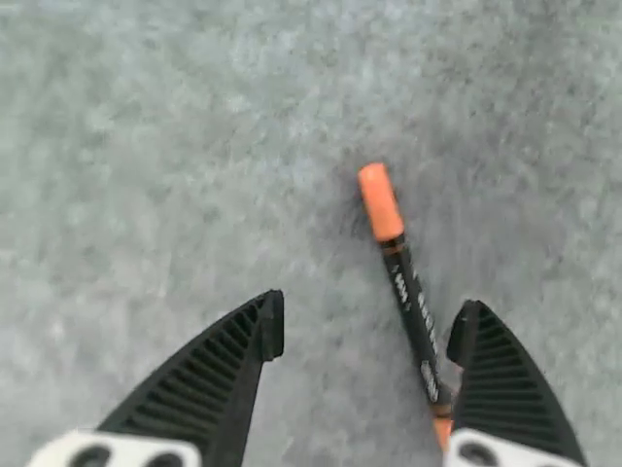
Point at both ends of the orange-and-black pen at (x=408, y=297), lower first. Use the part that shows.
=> (x=452, y=448) and (x=370, y=164)
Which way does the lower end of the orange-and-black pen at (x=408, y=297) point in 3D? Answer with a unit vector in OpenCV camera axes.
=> (0.30, 0.93, 0.20)
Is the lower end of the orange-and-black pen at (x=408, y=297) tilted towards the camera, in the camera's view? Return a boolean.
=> False
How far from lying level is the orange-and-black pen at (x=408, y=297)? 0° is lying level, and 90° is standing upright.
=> 1°.
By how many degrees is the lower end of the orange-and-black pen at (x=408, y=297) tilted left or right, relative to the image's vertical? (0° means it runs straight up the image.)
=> 16° right.
